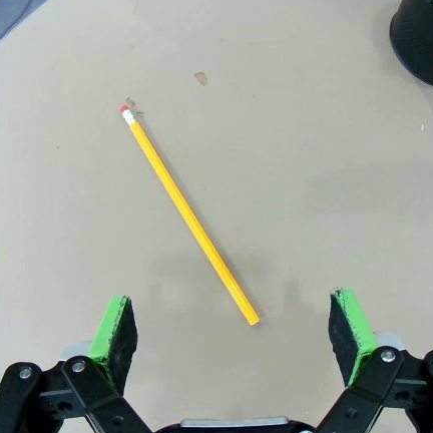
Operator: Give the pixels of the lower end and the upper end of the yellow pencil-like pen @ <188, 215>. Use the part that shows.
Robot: <256, 323> and <123, 106>
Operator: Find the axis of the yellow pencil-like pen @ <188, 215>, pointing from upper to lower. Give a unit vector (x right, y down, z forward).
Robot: x=0.53, y=0.84, z=-0.14
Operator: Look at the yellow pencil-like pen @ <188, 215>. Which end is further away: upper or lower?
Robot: Upper.
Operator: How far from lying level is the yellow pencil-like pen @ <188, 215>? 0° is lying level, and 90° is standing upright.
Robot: 0°.
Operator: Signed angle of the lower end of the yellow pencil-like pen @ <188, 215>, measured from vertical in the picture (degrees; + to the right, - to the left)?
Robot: 32
